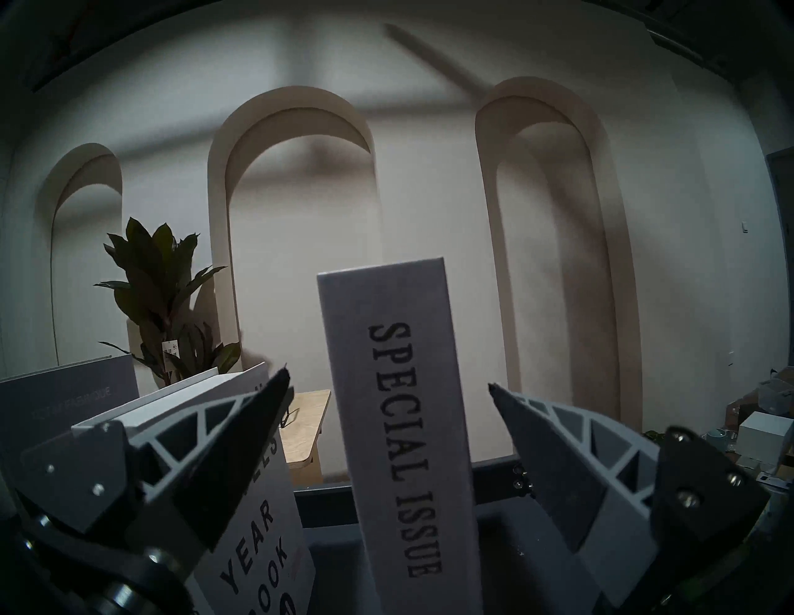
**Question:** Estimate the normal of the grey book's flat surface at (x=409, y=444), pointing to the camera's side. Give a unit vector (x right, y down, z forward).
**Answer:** x=0.06, y=0.03, z=-1.00

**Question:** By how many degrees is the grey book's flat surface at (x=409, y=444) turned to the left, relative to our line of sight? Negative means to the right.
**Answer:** -6

